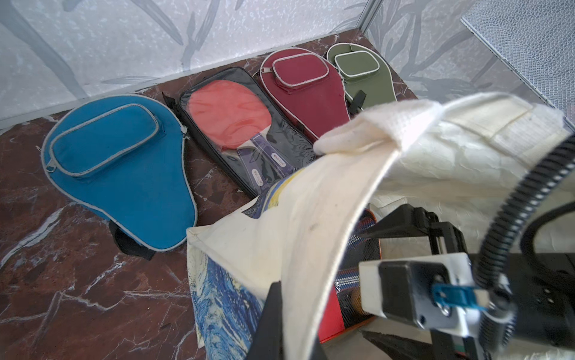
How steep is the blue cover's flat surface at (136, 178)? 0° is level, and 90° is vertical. 6°
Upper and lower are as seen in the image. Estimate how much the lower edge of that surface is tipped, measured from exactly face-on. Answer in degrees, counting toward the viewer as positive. 19
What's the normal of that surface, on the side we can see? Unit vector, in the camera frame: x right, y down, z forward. (0.19, -0.29, -0.94)
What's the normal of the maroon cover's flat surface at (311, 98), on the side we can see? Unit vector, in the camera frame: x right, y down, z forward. (0.15, -0.31, -0.94)
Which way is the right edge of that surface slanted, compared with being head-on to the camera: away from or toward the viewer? Away
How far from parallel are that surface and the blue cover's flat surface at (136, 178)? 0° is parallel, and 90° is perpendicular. 3°
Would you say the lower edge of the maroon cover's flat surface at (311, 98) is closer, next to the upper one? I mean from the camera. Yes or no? Yes
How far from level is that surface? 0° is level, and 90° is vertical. 7°
